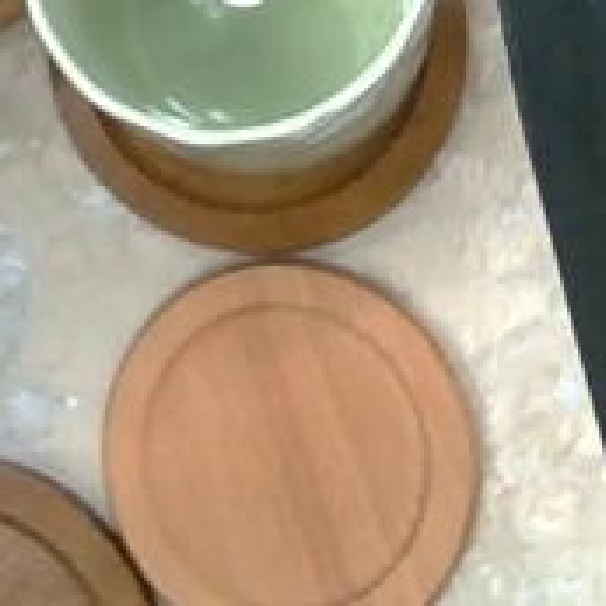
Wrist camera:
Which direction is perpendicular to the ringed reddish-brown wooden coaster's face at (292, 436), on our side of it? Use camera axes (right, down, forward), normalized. x=-0.10, y=0.00, z=-1.00
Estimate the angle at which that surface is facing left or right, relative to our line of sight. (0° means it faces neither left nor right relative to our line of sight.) 6° left.
